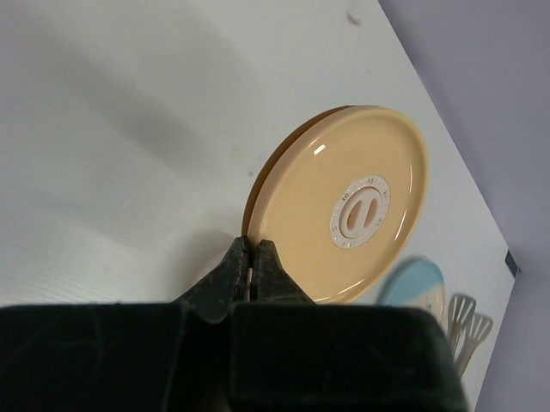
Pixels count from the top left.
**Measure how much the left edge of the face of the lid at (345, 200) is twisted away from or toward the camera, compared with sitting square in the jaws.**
32 deg toward.

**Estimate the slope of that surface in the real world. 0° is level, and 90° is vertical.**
17 deg.

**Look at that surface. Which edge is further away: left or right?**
Right.

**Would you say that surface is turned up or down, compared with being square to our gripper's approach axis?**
Up.

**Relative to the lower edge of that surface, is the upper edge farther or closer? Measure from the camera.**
Closer.

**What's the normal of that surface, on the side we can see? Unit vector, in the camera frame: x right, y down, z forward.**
(0.54, 0.39, -0.75)

